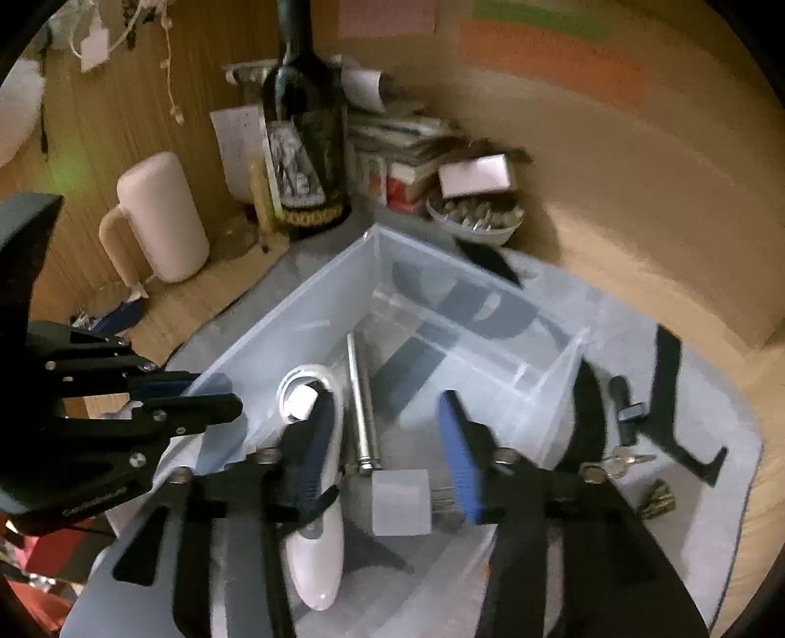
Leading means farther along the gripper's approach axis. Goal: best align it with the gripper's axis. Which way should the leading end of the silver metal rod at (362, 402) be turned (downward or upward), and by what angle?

turn it 35 degrees downward

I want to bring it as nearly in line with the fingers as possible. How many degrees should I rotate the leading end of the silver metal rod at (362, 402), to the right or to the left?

turn it 11 degrees to the right

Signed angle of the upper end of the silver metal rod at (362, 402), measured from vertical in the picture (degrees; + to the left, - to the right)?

7

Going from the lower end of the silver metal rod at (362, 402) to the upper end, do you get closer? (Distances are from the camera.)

no

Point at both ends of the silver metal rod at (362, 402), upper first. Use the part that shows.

(353, 331) and (371, 472)

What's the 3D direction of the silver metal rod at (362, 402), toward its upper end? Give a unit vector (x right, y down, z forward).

x=-0.17, y=-0.74, z=0.65

